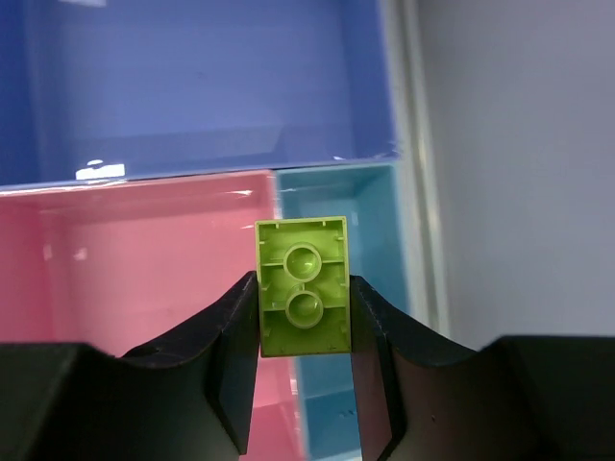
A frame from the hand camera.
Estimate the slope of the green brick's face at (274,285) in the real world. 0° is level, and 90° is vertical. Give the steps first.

Normal (right, down, forward): x=0.05, y=-0.12, z=-0.99
Up: x=0.21, y=-0.02, z=-0.98
Result: 11 deg

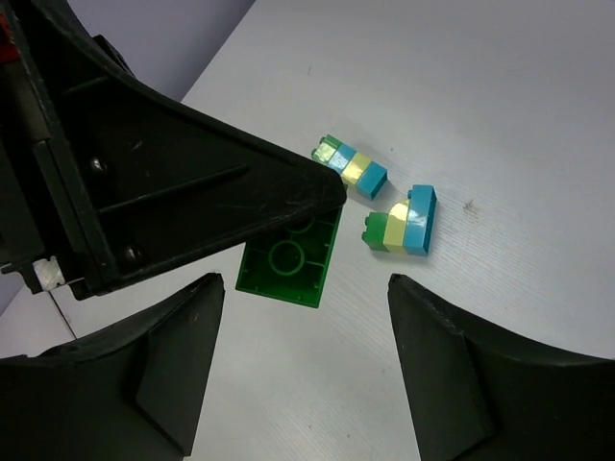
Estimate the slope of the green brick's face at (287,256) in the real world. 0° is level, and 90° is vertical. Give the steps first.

Normal (right, down, forward): x=-0.01, y=0.00, z=-1.00
Up: x=-0.41, y=-0.31, z=-0.86
Result: 31 deg

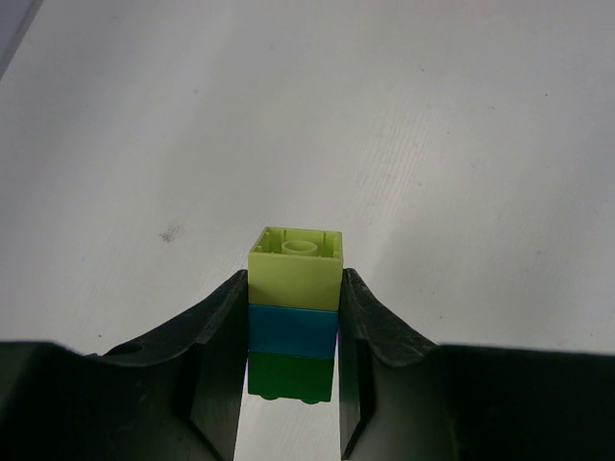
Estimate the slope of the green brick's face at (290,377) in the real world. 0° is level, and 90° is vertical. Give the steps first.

Normal (right, down, forward): x=-0.04, y=0.31, z=-0.95
Up: x=-0.14, y=-0.15, z=-0.98
Result: 28 deg

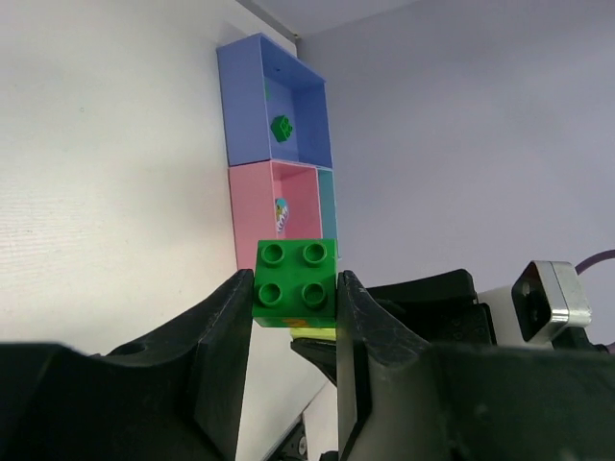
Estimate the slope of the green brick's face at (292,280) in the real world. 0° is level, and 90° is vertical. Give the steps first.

Normal (right, down, forward): x=-0.09, y=-0.38, z=-0.92
Up: x=0.90, y=-0.06, z=-0.44
Result: 70 deg

